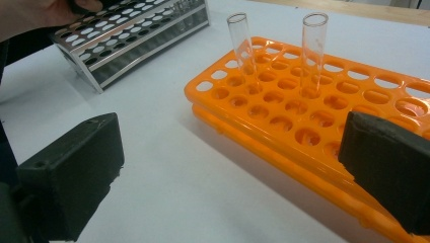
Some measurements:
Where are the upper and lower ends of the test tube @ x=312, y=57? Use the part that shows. x=316, y=12 and x=308, y=98
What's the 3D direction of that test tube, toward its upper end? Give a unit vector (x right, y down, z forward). [-0.26, -0.58, -0.77]
